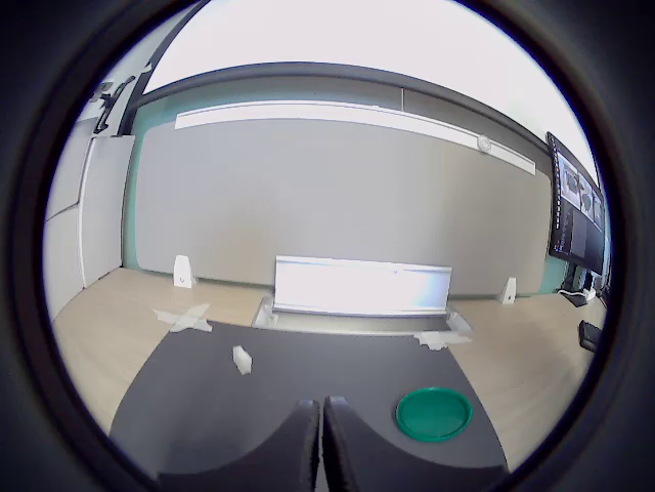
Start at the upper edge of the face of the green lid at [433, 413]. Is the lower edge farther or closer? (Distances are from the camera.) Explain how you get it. Normal (right, down, forward): [0.07, -0.96, -0.26]
Result: Closer.
